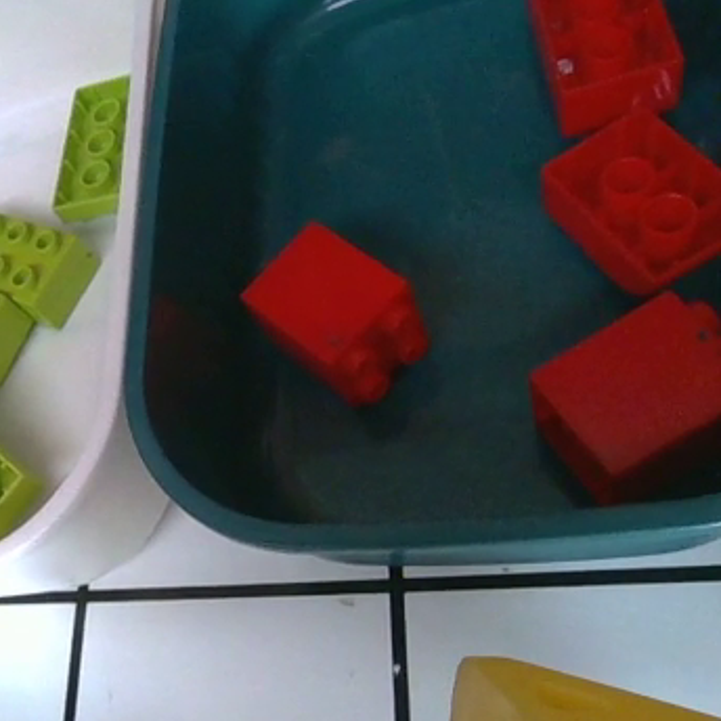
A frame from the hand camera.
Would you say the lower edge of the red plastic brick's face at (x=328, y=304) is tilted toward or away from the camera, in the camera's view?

toward

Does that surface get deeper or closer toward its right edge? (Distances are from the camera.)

closer

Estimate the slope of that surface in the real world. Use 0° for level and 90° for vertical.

0°

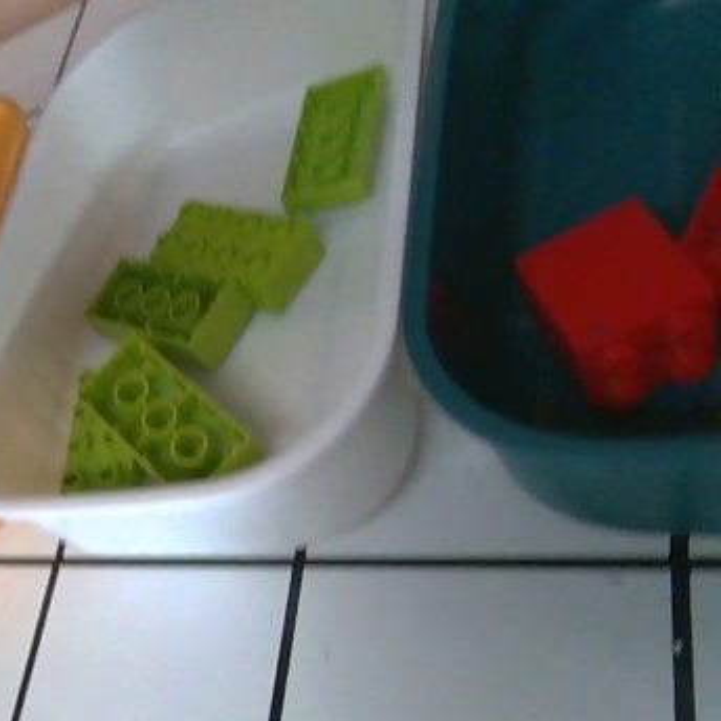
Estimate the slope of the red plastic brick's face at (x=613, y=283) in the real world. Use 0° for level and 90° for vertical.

1°

